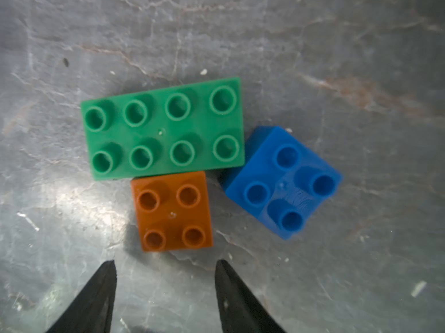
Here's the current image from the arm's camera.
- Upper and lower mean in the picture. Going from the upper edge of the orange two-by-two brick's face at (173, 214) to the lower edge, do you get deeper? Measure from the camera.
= Yep
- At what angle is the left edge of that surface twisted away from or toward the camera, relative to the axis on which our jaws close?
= 4° away
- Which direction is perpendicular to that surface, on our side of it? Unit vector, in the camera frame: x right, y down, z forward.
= (0.21, 0.16, -0.97)
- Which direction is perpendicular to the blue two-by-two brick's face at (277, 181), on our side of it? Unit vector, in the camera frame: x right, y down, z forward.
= (0.15, 0.20, -0.97)
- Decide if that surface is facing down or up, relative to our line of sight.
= Down
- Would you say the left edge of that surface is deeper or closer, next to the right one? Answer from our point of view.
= Closer
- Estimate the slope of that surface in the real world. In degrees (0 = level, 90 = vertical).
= 2°
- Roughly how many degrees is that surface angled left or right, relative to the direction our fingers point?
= 8° left
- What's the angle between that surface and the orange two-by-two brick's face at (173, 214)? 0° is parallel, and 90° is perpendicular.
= 4°
